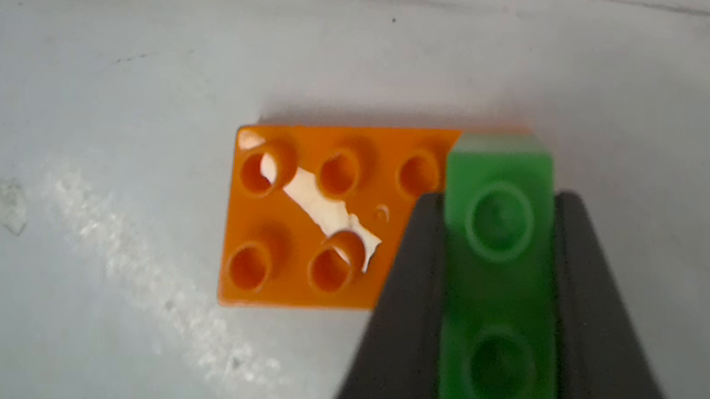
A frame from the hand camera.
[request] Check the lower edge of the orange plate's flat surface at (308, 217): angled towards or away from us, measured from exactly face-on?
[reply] away
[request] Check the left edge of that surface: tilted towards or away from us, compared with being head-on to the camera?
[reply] away
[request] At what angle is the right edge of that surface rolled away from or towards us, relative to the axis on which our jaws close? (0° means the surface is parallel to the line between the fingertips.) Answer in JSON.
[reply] {"direction": "towards", "degrees": 1}
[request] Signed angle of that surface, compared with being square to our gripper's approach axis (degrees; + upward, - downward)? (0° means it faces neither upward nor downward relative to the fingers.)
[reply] 43
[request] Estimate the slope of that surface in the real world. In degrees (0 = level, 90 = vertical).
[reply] 1°
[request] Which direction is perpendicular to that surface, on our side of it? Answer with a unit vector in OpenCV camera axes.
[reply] x=-0.24, y=0.14, z=-0.96
